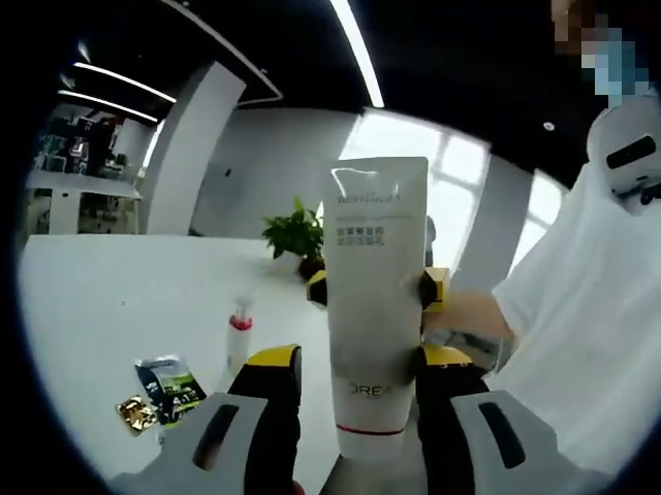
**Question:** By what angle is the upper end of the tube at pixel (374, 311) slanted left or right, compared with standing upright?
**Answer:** 22 degrees left

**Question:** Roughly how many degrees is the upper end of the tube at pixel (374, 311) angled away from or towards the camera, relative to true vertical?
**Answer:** 0 degrees

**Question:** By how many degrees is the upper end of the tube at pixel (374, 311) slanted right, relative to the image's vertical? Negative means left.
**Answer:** 0

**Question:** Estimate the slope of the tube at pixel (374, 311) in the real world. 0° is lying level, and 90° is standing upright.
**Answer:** 68 degrees

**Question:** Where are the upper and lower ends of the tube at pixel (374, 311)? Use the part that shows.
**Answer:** (371, 157) and (368, 461)

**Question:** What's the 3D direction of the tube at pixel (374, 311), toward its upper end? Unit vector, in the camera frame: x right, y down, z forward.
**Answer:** [-0.01, -1.00, 0.02]

